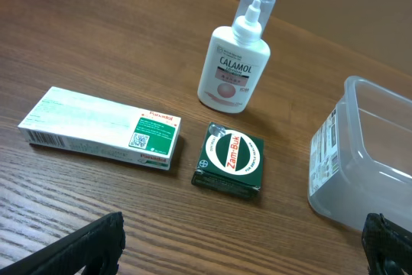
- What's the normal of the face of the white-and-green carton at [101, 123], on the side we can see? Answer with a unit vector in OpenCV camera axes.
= x=0.16, y=-0.59, z=-0.79
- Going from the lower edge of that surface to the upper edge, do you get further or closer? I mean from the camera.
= Further
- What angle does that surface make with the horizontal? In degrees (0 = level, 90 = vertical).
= 3°
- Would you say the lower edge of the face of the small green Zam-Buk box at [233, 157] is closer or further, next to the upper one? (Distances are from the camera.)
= Closer
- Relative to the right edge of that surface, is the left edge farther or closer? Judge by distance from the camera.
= Closer
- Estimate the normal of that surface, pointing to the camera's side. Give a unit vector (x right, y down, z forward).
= x=0.22, y=-0.63, z=-0.75
